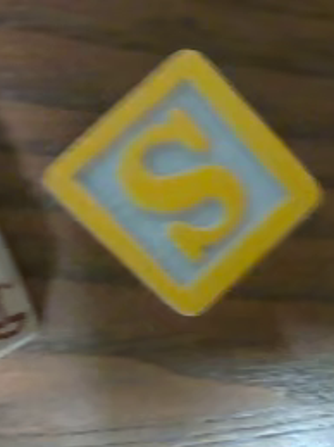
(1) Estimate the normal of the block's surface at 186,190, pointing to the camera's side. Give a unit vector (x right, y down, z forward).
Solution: (-0.12, 0.00, -0.99)
